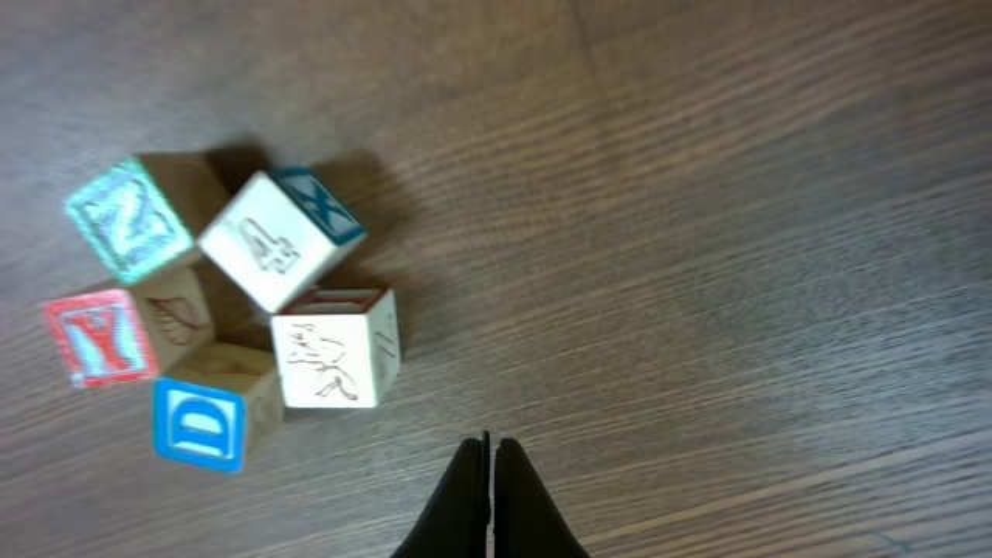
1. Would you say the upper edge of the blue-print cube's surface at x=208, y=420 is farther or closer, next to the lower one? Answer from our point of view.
closer
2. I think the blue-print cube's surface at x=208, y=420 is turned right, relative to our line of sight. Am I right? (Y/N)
N
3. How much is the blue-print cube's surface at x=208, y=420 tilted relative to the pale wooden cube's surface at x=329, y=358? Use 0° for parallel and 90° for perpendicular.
0°
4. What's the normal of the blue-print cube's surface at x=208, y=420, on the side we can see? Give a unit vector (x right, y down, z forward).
[-0.08, 0.25, -0.96]
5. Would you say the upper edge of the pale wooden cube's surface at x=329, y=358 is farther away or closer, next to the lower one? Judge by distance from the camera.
closer
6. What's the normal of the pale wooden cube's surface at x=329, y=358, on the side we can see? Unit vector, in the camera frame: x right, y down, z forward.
[-0.07, 0.25, -0.96]
